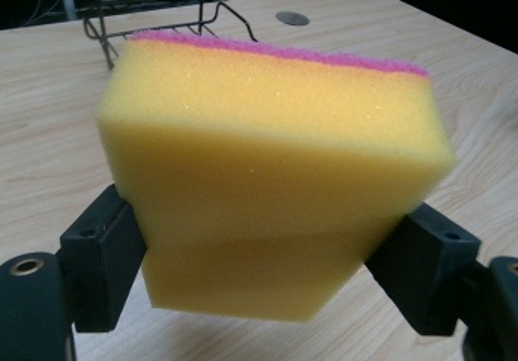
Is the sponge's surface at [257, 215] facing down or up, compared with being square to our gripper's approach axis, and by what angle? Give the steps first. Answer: Normal (right, down, forward): x=-0.01, y=0.77, z=-0.63
Fingers: x=-0.11, y=-0.30, z=0.95
Result: 33 degrees down
